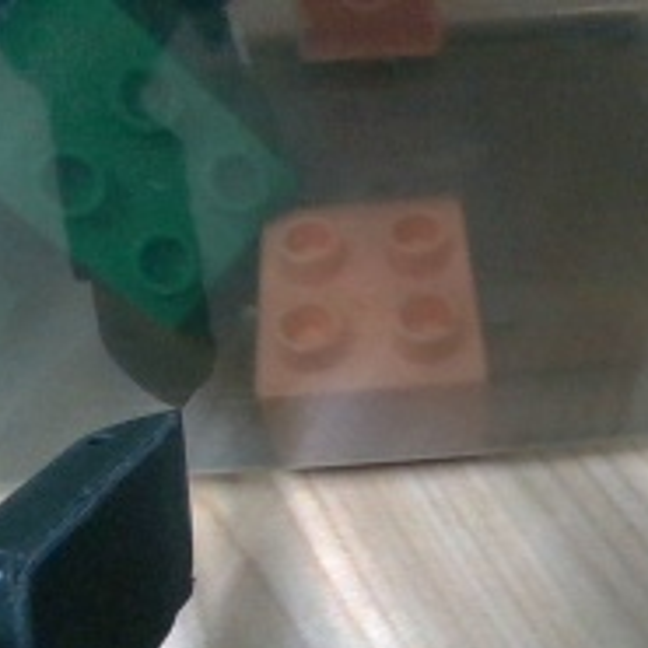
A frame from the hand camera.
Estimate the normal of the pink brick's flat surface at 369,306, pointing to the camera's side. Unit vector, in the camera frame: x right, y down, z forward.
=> [0.00, 0.77, -0.64]
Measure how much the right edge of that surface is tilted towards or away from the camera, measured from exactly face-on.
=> away by 3°
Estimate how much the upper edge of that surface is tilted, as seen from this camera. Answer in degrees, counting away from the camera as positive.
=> -49
